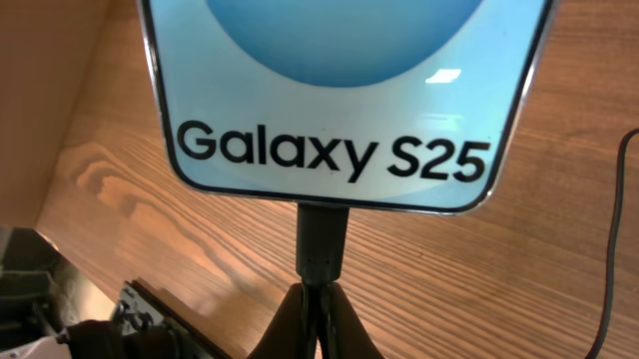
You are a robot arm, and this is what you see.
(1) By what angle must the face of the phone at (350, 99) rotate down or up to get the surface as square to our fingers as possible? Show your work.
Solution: Normal (right, down, forward): [-0.11, 0.43, -0.90]
Fingers: [0.00, -0.42, 0.91]
Result: turn it 1° up
